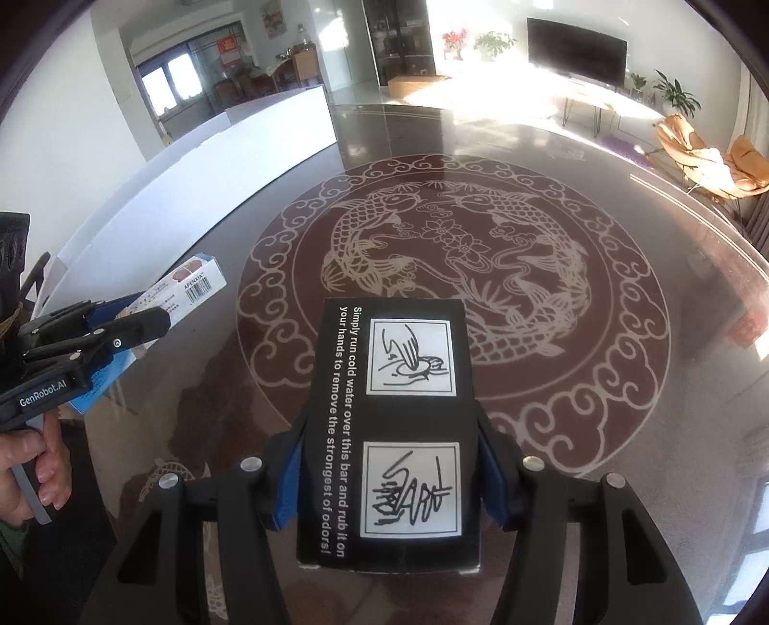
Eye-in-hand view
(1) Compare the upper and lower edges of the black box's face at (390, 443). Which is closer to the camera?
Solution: lower
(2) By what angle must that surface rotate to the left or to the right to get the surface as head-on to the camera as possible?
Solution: 0°
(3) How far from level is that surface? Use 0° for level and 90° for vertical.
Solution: 9°
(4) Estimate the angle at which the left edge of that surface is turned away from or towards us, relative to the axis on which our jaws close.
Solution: 1° away
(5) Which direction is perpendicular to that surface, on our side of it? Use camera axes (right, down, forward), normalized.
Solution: (-0.02, -0.58, -0.81)
